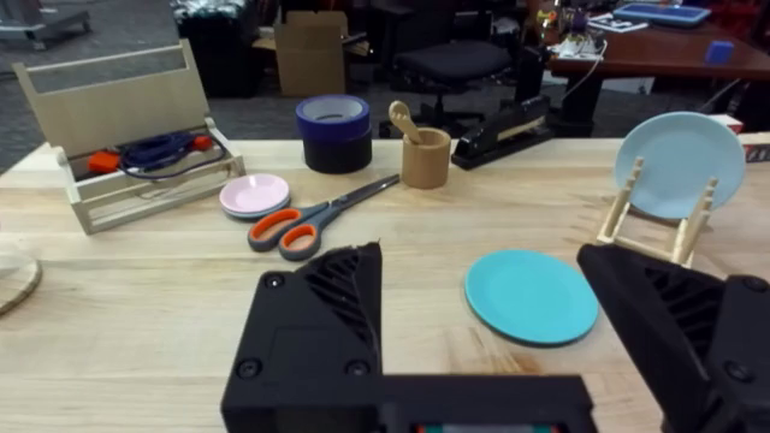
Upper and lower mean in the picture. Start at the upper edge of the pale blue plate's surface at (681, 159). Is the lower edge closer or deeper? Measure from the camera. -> deeper
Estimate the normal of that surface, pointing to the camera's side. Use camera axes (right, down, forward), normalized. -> [-0.58, 0.43, -0.69]
